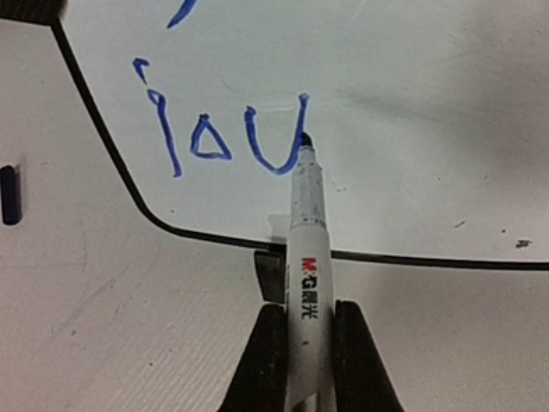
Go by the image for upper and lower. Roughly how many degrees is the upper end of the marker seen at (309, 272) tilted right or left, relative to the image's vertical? 0 degrees.
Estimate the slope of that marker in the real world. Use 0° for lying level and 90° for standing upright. 28 degrees.
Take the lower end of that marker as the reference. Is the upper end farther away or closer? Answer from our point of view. Farther away.
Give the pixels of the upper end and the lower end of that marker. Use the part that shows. (308, 133) and (310, 411)
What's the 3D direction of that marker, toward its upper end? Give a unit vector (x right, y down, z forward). (0.05, -0.70, 0.71)
